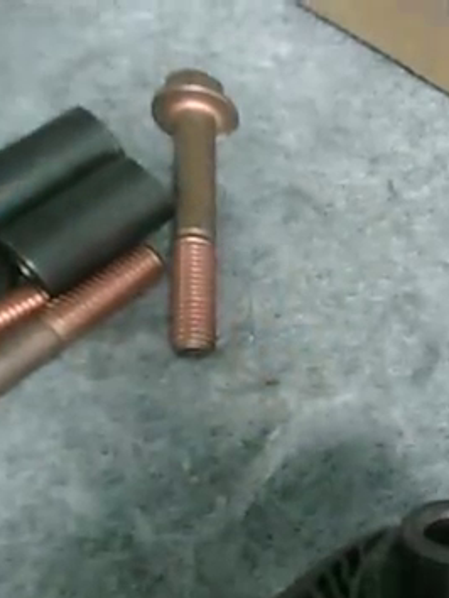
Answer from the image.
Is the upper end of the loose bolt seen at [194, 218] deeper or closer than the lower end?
Deeper
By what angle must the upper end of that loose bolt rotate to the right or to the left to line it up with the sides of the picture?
Turn it left by 1 degree
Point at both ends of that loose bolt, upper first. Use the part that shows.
[196, 71] and [193, 354]
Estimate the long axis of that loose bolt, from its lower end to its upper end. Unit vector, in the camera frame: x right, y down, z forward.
x=0.02, y=-0.88, z=0.47
